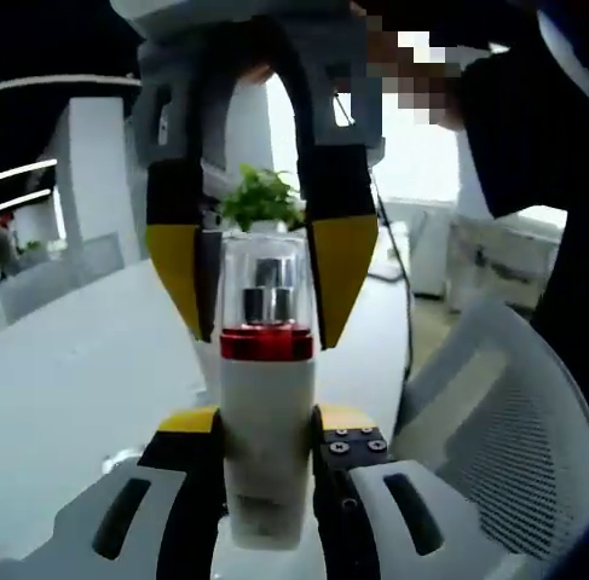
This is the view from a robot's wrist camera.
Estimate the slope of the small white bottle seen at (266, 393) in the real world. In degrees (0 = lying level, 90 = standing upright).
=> 61 deg
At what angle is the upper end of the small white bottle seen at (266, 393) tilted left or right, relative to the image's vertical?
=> 2 deg left
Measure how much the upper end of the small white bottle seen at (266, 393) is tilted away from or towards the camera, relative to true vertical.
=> 29 deg away
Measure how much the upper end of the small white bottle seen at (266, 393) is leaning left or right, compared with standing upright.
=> 7 deg right
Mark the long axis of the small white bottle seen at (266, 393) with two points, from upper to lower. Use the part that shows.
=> (261, 232) and (269, 550)
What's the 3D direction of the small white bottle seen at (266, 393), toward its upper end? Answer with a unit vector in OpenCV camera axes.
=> x=-0.05, y=-0.99, z=0.11
